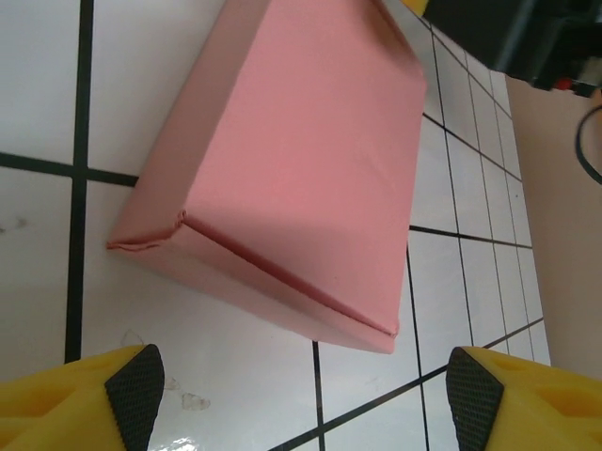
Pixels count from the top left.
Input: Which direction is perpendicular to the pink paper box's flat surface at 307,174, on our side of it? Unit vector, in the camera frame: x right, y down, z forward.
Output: x=0.71, y=-0.17, z=-0.68
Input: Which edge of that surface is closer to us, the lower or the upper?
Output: lower
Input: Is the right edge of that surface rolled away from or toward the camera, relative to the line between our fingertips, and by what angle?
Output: away by 45 degrees
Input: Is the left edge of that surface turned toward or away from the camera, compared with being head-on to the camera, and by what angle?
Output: toward by 48 degrees
